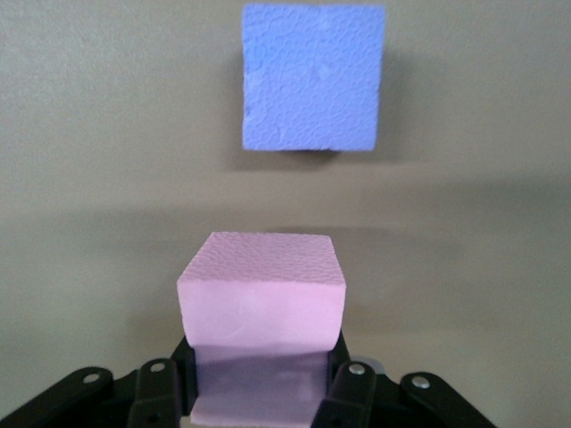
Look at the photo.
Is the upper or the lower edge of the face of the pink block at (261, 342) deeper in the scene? lower
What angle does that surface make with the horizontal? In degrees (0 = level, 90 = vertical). 1°
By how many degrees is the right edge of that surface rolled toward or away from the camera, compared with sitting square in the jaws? 0°
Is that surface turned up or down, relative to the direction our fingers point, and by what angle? down by 11°
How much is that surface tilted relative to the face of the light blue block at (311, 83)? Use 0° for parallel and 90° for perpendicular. 1°
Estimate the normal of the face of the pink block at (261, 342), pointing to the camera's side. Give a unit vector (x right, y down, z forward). (0.00, 0.27, -0.96)
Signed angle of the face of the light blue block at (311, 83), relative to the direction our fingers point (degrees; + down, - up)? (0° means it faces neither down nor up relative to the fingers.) 10
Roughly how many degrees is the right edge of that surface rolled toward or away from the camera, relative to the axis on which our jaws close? toward by 1°
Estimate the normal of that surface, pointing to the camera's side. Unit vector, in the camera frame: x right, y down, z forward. (-0.02, 0.26, -0.97)
